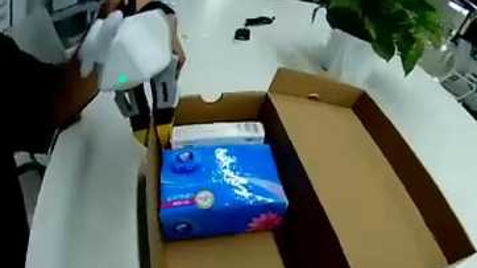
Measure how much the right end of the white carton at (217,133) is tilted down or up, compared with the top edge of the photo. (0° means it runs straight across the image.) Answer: up by 4°
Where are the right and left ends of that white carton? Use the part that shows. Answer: (264,131) and (170,137)
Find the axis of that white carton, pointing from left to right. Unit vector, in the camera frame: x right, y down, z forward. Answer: (0.98, -0.02, 0.17)
